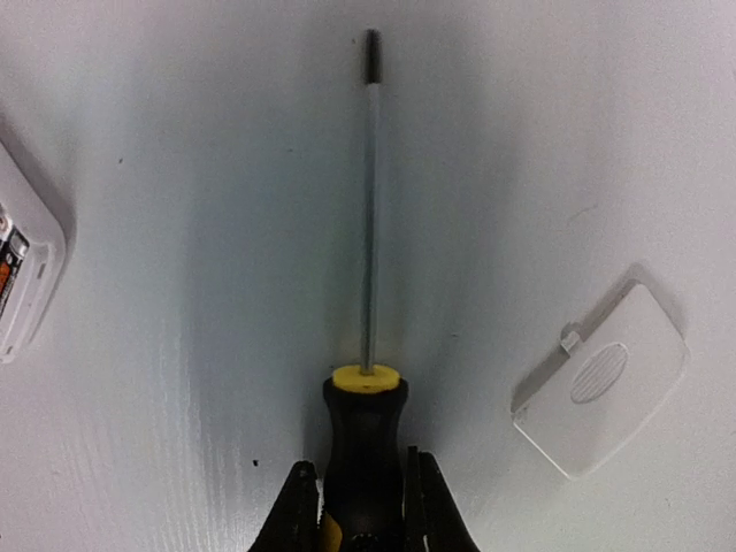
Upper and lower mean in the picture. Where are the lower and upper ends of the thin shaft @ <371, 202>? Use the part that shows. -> <367, 374> and <374, 30>
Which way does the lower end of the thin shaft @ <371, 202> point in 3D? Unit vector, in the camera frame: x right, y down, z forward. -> x=-0.02, y=0.98, z=0.17
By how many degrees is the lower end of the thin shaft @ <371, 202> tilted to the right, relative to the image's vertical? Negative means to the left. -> -1
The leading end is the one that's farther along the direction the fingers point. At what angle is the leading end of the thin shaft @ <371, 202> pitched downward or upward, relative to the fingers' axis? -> 74° up
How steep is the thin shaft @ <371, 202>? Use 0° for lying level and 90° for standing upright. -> 0°
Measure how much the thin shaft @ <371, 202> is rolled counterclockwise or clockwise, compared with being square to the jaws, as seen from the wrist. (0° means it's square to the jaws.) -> 2° CW
